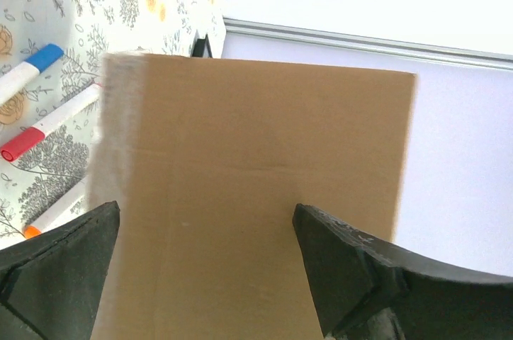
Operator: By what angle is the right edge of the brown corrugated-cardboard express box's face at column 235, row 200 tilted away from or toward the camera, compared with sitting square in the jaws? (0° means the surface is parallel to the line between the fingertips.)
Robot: 6 deg toward the camera
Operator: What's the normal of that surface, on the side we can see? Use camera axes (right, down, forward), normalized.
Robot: (0.04, -0.02, -1.00)
